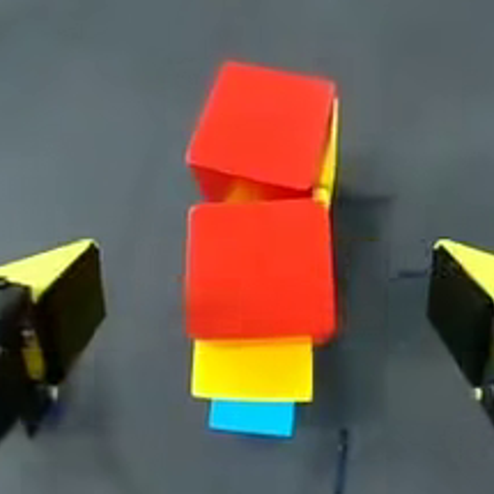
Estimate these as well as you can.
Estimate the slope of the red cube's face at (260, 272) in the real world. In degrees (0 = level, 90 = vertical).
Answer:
4°
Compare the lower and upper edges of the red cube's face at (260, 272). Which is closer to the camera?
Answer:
Lower
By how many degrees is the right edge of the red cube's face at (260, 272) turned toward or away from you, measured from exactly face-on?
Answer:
Toward by 6°
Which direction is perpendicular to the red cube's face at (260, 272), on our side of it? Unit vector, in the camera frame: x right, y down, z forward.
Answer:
x=-0.14, y=-0.20, z=-0.97
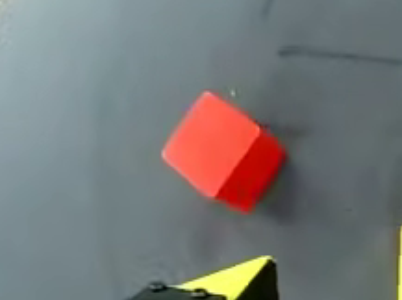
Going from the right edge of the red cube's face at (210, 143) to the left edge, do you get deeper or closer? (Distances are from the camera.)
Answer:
Deeper
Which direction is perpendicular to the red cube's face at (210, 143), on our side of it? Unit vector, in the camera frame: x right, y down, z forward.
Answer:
x=-0.48, y=-0.23, z=-0.85
